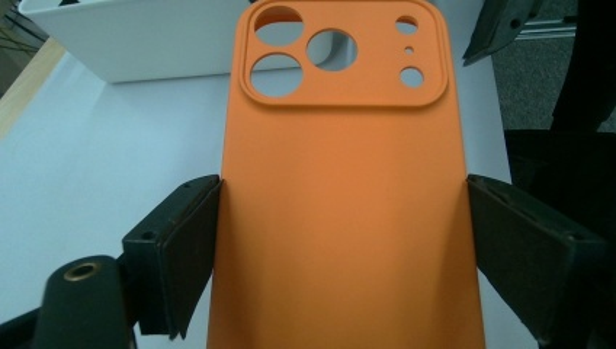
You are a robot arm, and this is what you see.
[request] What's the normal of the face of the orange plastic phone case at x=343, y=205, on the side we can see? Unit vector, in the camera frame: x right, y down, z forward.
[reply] (-0.01, -0.26, -0.97)
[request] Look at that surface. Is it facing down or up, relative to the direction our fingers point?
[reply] Up
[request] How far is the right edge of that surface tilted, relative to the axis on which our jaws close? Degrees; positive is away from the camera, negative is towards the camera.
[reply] -1
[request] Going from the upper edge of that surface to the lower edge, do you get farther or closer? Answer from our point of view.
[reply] Closer
